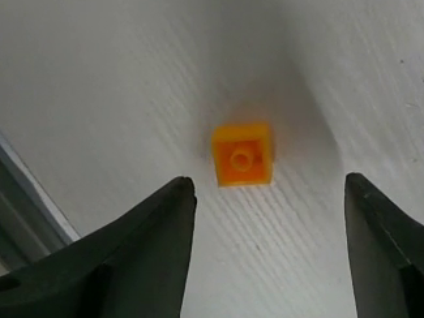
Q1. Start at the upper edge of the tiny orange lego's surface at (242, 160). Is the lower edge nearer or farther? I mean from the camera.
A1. farther

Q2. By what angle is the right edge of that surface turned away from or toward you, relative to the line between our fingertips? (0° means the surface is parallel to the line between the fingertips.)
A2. 0°

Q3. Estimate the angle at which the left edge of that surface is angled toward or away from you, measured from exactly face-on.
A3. away by 6°

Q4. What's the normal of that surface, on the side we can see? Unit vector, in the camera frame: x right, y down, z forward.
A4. x=-0.15, y=0.35, z=-0.92

